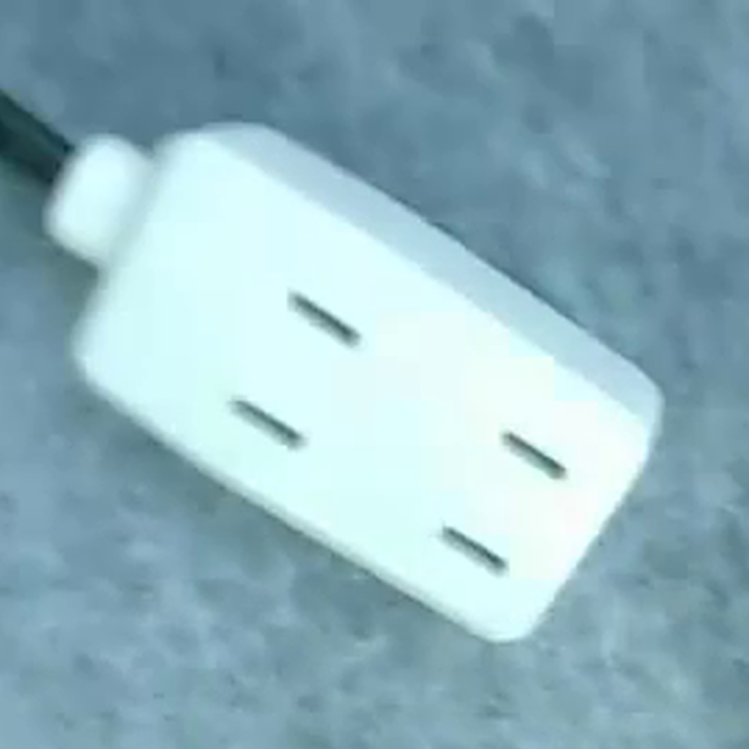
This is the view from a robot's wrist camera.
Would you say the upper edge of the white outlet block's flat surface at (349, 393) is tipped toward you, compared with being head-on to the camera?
yes

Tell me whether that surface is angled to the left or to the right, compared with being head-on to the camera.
left

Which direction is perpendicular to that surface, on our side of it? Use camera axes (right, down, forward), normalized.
x=-0.33, y=0.24, z=-0.91

